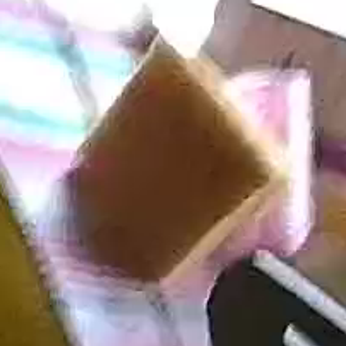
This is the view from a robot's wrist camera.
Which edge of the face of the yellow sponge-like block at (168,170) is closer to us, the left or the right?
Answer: right
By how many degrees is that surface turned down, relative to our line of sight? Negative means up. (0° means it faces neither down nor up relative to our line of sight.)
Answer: -3
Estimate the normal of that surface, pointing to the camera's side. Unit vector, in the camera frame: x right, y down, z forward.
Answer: [-0.35, -0.05, -0.94]
